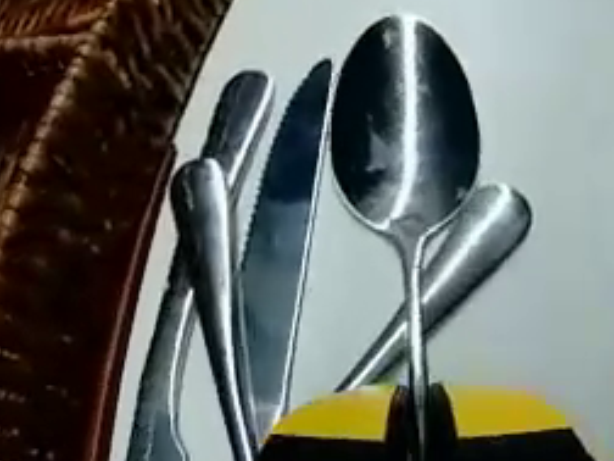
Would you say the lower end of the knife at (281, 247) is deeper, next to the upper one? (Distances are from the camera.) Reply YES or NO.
NO
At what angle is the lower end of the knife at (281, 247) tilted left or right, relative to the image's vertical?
left by 8 degrees
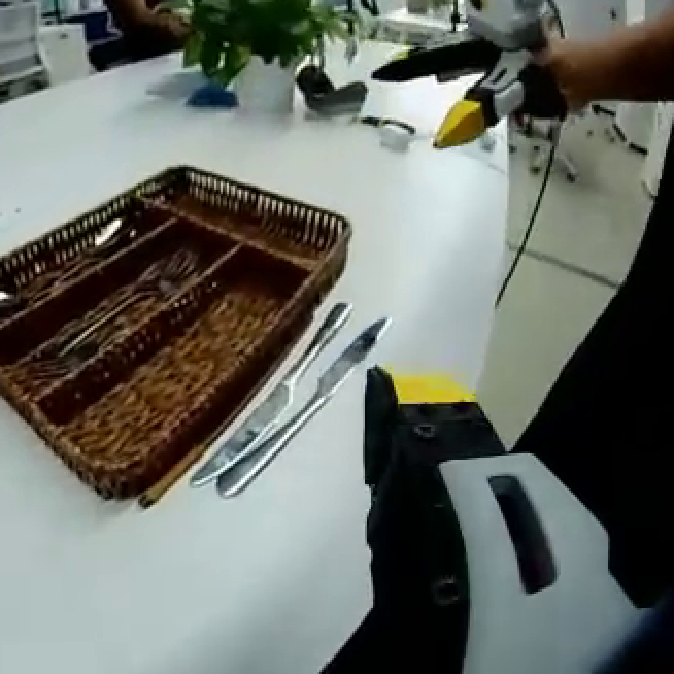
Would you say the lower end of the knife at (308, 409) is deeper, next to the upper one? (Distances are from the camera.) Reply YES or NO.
NO
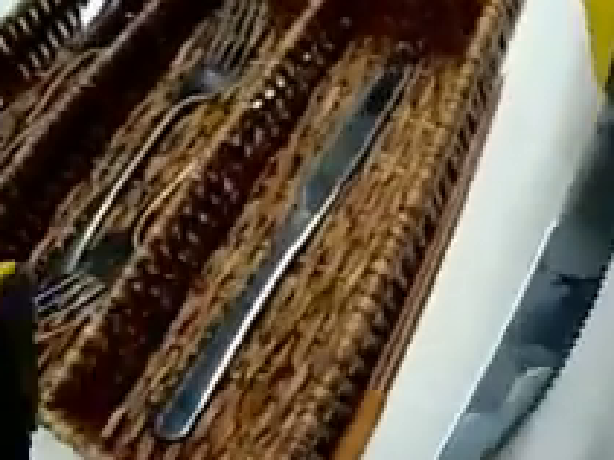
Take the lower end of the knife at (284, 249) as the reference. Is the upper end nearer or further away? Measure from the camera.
further away
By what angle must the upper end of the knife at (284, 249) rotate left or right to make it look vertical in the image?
turn it left by 32 degrees
